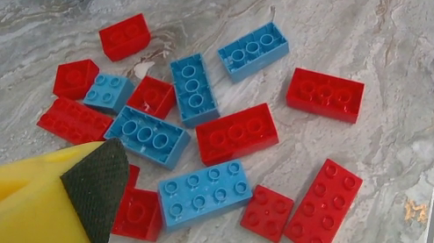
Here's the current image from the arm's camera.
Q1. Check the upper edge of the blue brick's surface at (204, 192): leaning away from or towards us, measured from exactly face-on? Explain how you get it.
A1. Normal (right, down, forward): x=0.14, y=-0.47, z=-0.87
Result: Away from us.

